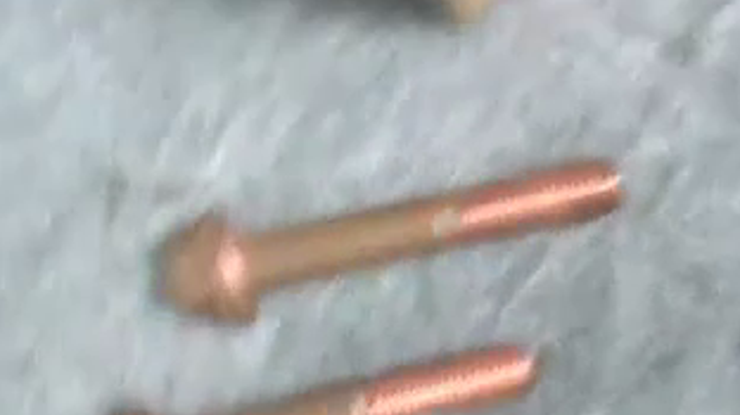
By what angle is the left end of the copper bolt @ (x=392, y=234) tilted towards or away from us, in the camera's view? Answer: Away from us by 4 deg
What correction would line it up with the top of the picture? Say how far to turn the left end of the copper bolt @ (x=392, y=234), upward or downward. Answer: Turn it upward by 12 deg
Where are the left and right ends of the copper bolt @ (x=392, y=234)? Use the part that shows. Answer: (x=162, y=283) and (x=619, y=184)
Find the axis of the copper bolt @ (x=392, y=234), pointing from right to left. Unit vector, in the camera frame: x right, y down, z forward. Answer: [-0.97, 0.22, 0.08]
